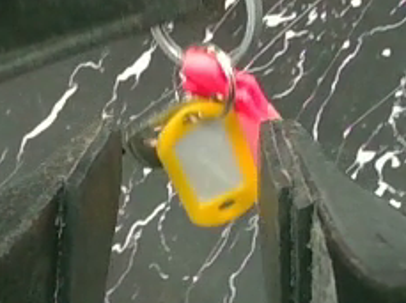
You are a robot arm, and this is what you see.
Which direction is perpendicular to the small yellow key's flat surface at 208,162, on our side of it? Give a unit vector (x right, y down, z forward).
x=0.09, y=0.37, z=-0.93
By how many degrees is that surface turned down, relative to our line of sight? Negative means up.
22
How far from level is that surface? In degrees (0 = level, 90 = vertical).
58 degrees
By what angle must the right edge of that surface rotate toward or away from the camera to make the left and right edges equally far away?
turn it 6 degrees toward the camera
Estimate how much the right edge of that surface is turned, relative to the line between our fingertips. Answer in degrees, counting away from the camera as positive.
5
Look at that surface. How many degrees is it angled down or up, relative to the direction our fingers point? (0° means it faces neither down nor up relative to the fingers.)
37 degrees up
